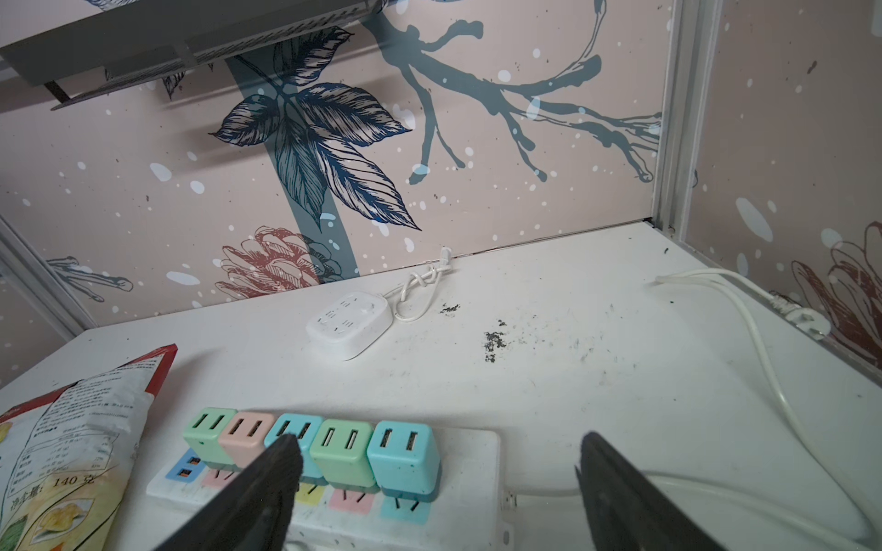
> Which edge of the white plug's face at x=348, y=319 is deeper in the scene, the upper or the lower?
the upper edge
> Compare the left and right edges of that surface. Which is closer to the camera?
the right edge
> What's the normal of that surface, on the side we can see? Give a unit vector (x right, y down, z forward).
[-0.21, -0.84, -0.49]
